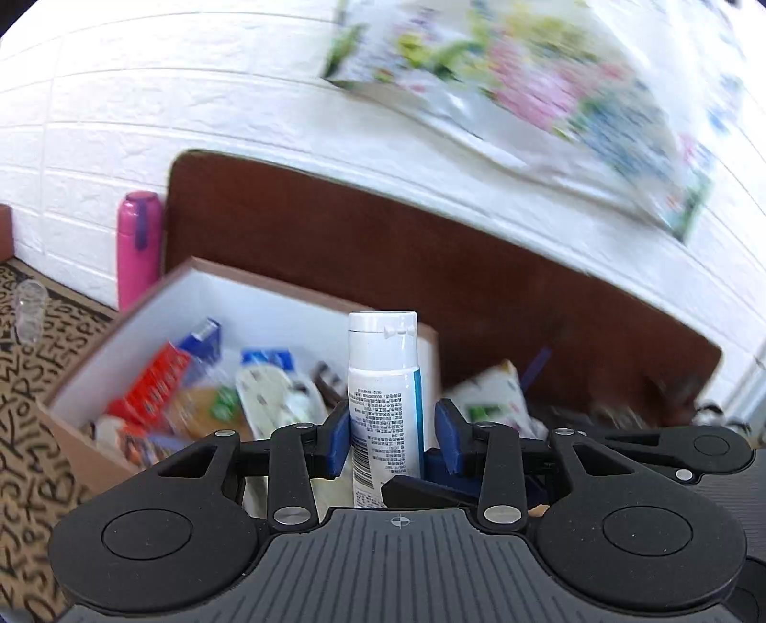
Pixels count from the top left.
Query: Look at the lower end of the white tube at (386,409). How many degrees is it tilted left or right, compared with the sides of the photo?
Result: 0°
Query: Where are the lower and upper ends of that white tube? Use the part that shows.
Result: (387,508) and (386,310)
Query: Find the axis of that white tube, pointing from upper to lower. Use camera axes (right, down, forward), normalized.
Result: x=0.00, y=1.00, z=-0.06
